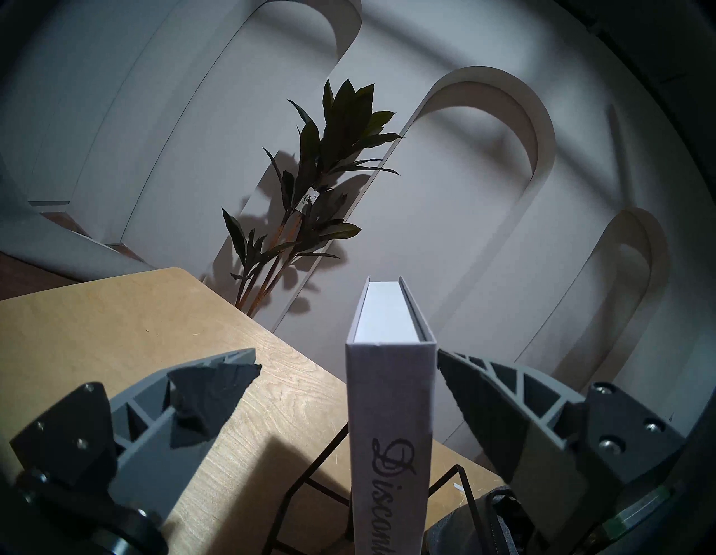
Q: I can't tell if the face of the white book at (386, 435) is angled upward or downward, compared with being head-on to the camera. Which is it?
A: down
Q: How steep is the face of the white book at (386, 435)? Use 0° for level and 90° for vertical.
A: 89 deg
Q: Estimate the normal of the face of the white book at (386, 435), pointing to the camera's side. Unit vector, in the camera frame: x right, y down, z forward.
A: (-0.09, 0.17, -0.98)
